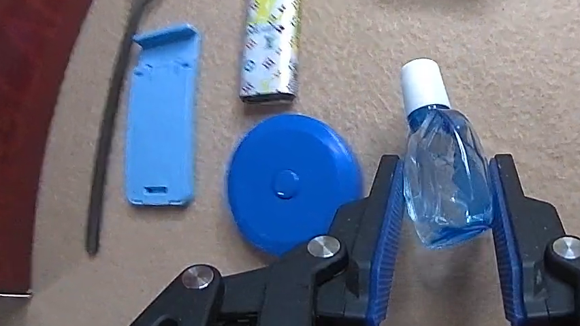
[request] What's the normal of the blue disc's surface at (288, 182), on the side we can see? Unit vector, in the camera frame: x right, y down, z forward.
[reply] x=-0.37, y=-0.09, z=-0.92
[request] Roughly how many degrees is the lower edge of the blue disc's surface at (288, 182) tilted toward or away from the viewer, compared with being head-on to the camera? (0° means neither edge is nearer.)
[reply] 3° toward.
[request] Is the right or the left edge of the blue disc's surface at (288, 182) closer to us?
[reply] Right.
